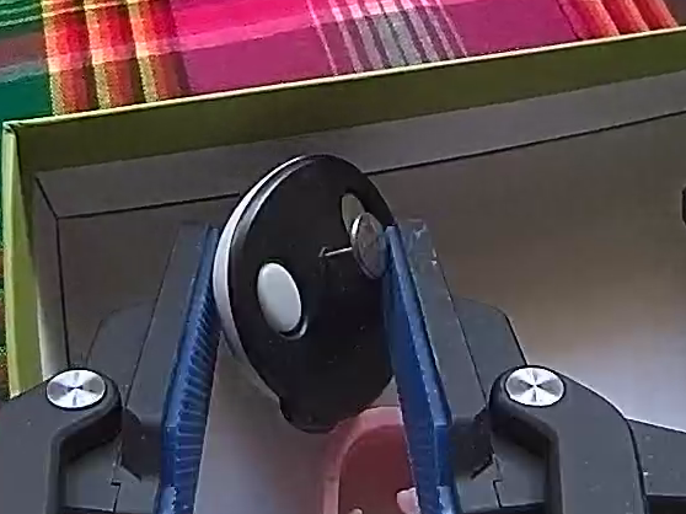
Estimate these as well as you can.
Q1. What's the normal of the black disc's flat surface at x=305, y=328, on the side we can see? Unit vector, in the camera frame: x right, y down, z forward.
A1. (0.57, -0.06, -0.82)

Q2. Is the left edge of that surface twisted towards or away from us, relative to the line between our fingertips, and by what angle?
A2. towards by 30 deg

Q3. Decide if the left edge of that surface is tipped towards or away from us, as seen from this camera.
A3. towards

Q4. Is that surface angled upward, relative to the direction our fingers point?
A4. yes

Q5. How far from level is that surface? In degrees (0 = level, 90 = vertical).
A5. 32 deg

